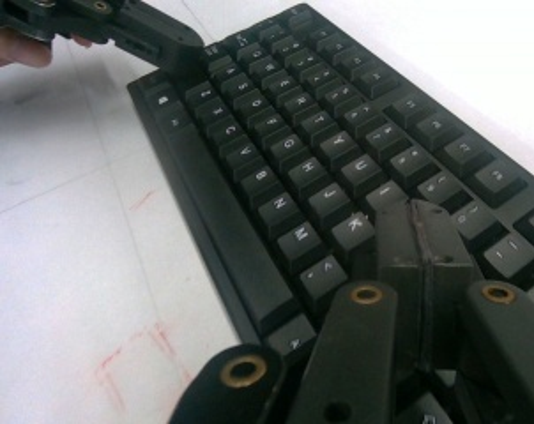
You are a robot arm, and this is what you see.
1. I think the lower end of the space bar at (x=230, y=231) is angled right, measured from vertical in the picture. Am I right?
yes
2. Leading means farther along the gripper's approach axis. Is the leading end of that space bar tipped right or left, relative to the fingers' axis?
left
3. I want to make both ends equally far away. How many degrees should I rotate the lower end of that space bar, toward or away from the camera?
turn it away from the camera by 45°
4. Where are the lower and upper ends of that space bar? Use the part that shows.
(x=281, y=326) and (x=177, y=130)
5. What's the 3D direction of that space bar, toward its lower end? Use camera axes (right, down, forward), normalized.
(0.39, 0.64, -0.66)
